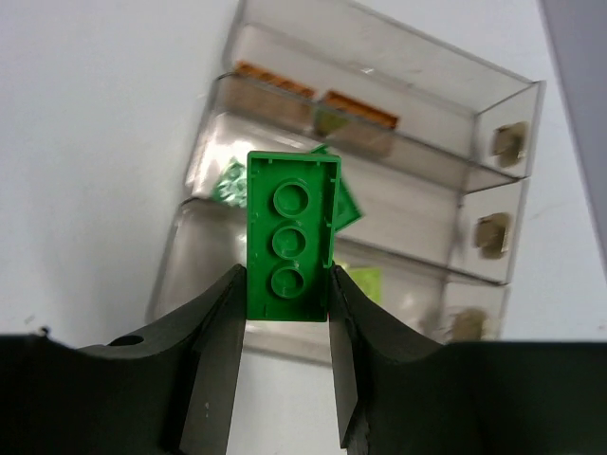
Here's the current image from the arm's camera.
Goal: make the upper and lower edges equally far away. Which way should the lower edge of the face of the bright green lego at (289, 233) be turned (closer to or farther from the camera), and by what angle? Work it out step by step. Normal (right, down, forward): (0.02, 0.25, -0.97)
Result: Turn it closer to the camera by 16°
